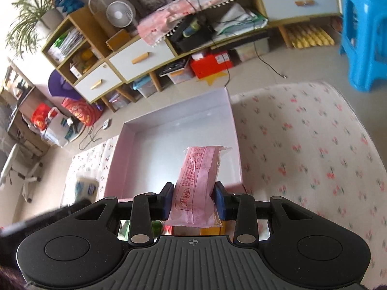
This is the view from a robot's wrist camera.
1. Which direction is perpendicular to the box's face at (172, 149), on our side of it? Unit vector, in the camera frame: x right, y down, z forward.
(-0.40, -0.52, -0.75)
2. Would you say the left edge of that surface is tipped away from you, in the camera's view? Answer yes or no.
yes
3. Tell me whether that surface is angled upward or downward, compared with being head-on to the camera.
up
